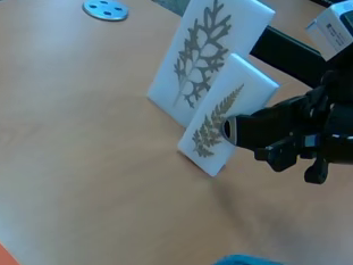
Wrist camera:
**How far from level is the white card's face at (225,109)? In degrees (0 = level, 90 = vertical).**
87°

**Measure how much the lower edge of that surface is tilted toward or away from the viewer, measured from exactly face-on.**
12° away

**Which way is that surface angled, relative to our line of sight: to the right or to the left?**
Left

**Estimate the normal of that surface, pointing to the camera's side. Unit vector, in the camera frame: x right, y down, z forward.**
x=-0.55, y=0.22, z=-0.80

